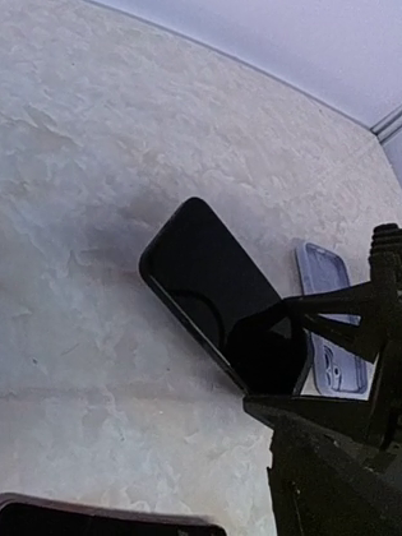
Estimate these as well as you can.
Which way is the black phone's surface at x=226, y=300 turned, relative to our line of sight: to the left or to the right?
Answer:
Right
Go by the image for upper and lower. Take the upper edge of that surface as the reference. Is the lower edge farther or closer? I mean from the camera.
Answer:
Closer
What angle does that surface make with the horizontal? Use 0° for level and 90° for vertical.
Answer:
10 degrees
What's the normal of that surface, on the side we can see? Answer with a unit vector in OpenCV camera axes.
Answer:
[0.67, -0.25, -0.70]
